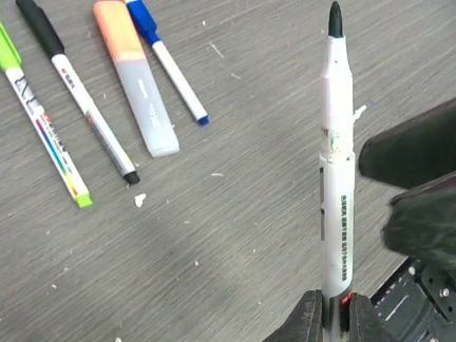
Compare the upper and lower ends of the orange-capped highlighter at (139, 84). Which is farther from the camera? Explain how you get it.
Ends: upper (105, 0); lower (167, 155)
Axis, lower to upper (right, down, forward): (-0.34, -0.93, 0.16)
Result: upper

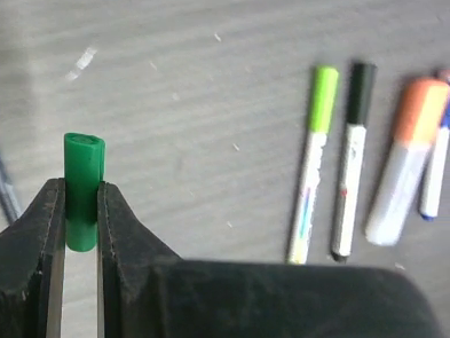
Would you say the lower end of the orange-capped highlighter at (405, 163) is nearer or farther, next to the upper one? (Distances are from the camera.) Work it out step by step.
Ends: lower (380, 245); upper (430, 78)
Axis, upper to lower (right, down, forward): (-0.18, 0.95, 0.27)
Result: farther

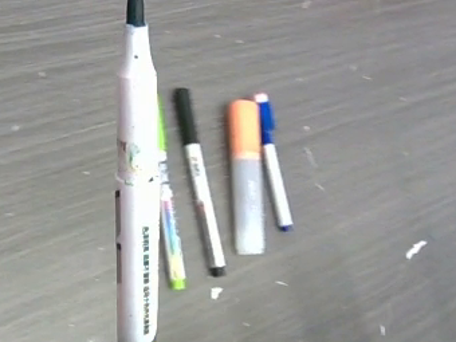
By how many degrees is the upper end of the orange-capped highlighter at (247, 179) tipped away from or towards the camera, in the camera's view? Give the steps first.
Ends: upper (242, 99); lower (251, 254)
Axis, lower to upper (right, down, forward): (-0.08, -0.98, 0.18)
Result: away by 9 degrees

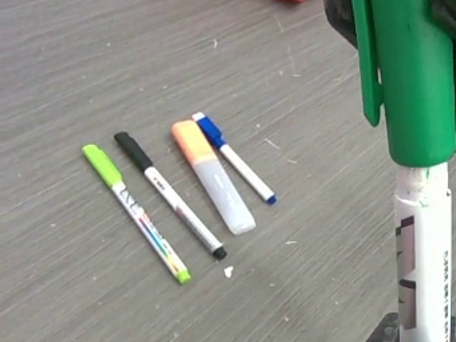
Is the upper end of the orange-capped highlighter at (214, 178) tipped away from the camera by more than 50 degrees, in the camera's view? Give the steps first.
Ends: upper (180, 121); lower (245, 232)
Axis, lower to upper (right, down, forward): (-0.44, -0.79, 0.43)
Result: no

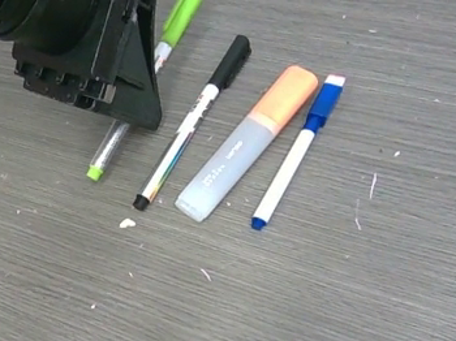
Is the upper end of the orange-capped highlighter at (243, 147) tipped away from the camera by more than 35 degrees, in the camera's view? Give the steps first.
Ends: upper (308, 70); lower (187, 214)
Axis, lower to upper (right, down, forward): (0.60, -0.73, 0.34)
Result: no

